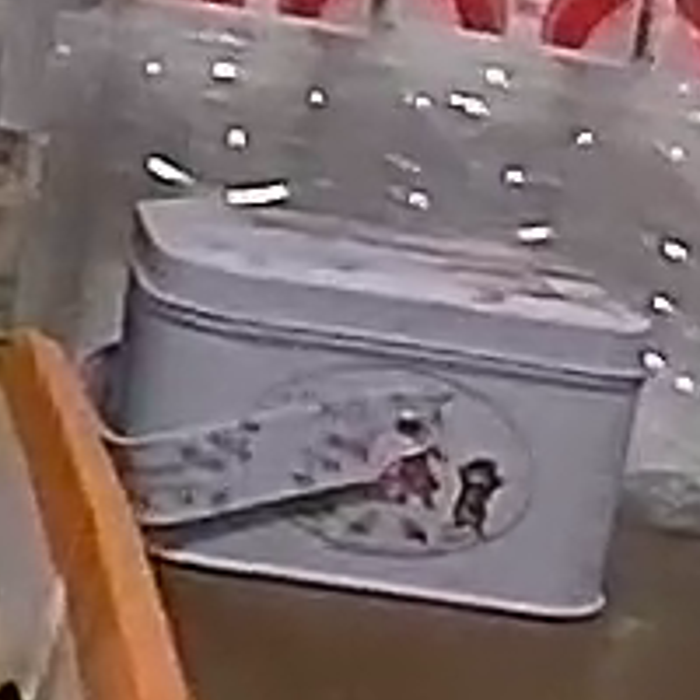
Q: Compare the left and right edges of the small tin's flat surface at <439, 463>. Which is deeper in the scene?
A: right
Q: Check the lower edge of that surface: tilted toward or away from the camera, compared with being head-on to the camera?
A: away
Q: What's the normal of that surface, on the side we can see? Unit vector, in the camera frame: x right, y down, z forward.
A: [0.22, 0.18, -0.96]
